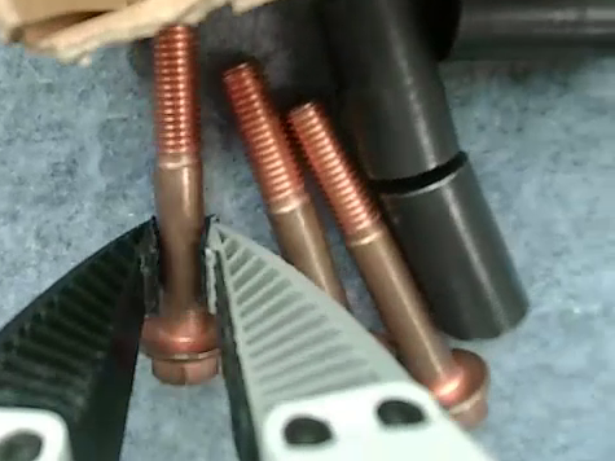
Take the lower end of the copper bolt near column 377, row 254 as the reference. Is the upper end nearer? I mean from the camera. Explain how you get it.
Ends: upper column 300, row 106; lower column 467, row 428
Axis, lower to upper (right, down, forward): (-0.44, -0.86, -0.27)
Result: yep
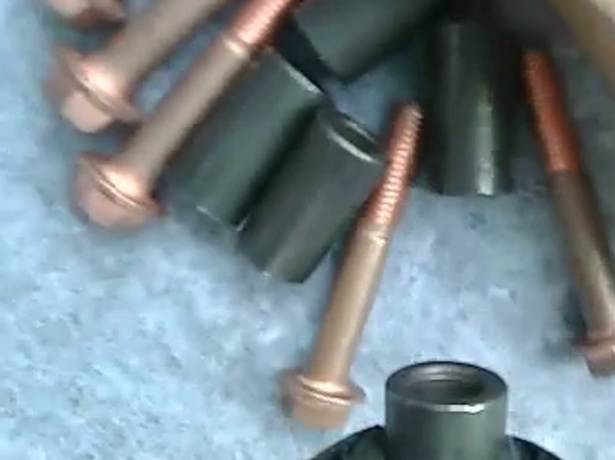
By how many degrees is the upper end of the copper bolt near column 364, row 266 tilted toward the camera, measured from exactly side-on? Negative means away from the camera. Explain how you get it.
Ends: upper column 419, row 107; lower column 308, row 426
Axis, lower to upper (right, down, forward): (0.32, -0.94, -0.10)
Result: 8
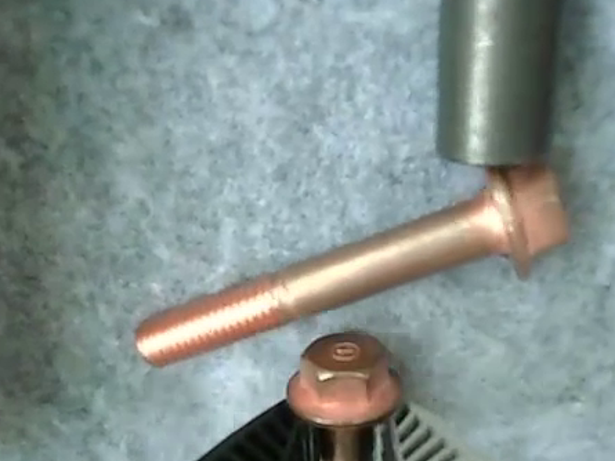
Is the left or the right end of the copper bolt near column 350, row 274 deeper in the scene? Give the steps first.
Ends: left column 138, row 350; right column 562, row 198
Axis, right to left (right, down, forward): (-0.91, 0.35, 0.25)
Result: the left end
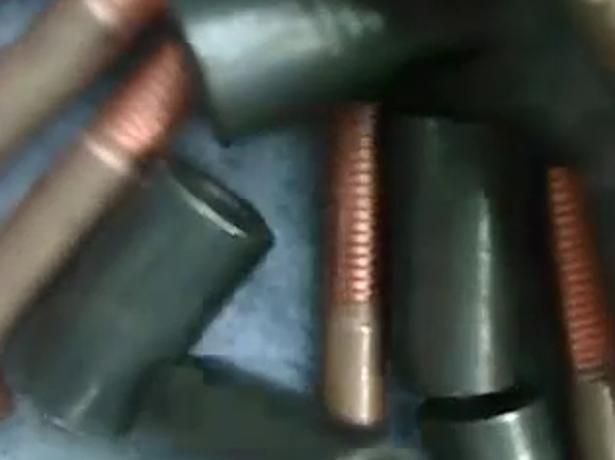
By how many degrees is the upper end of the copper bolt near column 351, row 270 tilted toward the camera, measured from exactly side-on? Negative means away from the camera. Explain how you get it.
Ends: upper column 350, row 103; lower column 352, row 428
Axis, lower to upper (right, down, forward): (0.00, -1.00, -0.01)
Result: 3
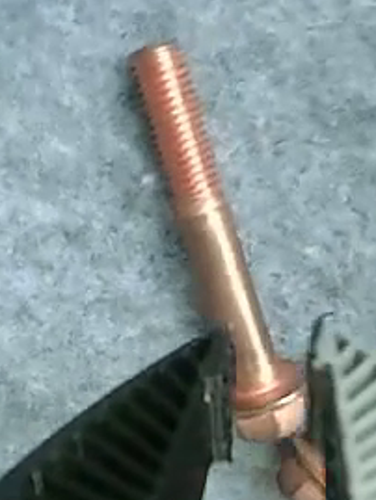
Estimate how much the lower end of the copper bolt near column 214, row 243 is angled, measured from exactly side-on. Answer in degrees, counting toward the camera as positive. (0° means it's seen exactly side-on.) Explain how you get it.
Ends: lower column 284, row 437; upper column 144, row 47
Axis, upper to lower (right, down, forward): (0.33, 0.90, 0.28)
Result: -17
